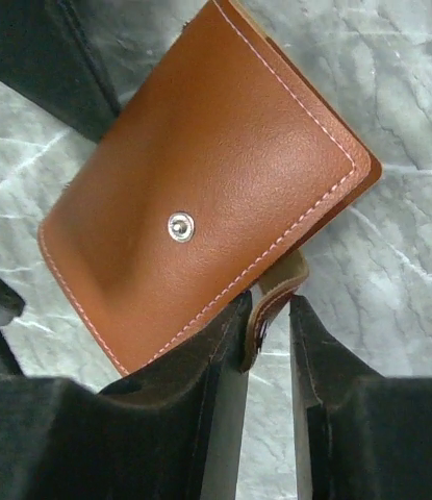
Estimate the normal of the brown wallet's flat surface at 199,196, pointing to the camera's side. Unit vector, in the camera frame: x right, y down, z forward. x=-0.53, y=0.08, z=-0.85
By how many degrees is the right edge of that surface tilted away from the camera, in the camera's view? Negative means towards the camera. -34
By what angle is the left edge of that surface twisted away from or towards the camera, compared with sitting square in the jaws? Away by 23°.
